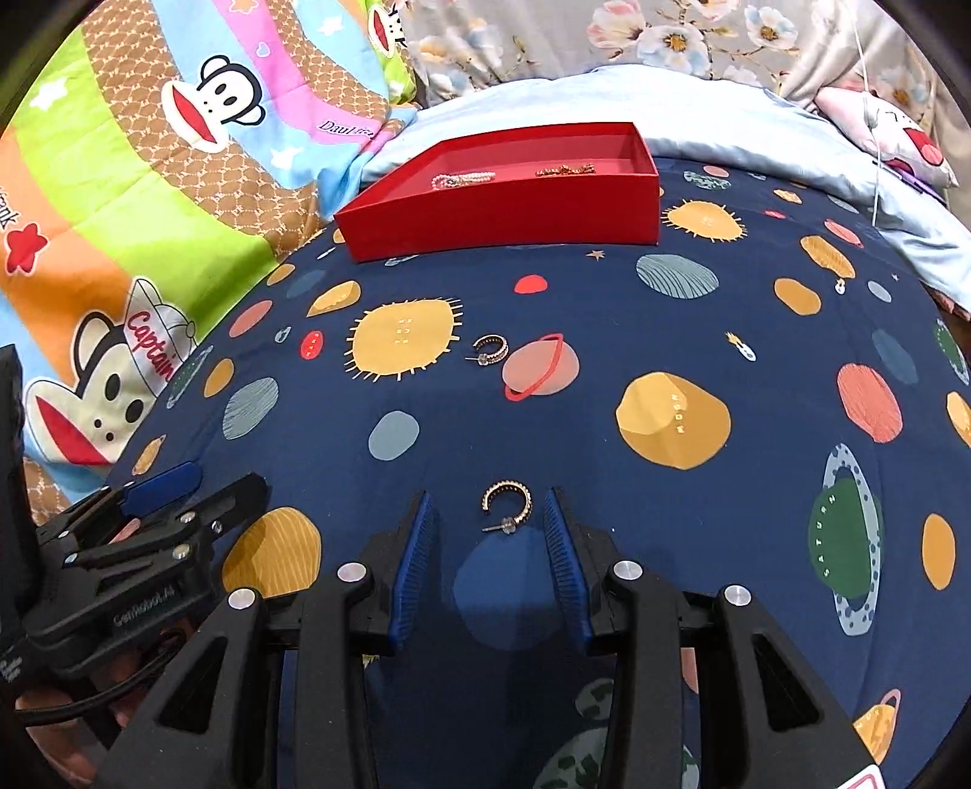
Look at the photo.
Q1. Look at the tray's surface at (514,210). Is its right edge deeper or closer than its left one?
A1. closer

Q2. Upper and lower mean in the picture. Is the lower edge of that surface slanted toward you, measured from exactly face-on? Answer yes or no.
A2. no

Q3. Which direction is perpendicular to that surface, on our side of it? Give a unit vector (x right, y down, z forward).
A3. x=-0.26, y=0.78, z=-0.57

